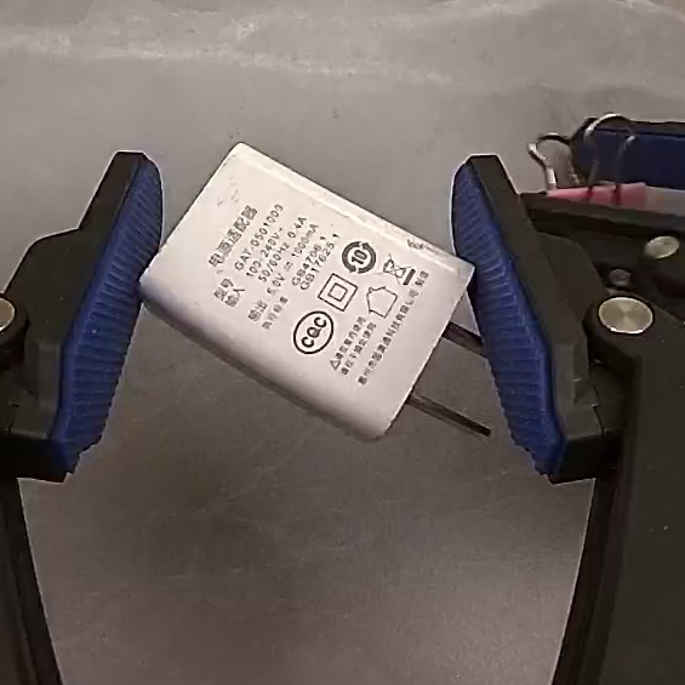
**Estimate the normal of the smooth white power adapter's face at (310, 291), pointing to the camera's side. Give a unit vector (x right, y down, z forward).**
[0.10, -0.17, -0.98]

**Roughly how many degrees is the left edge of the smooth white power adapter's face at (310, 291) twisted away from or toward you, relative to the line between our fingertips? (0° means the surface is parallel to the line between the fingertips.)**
toward by 2 degrees

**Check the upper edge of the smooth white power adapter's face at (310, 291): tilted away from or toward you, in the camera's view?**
away

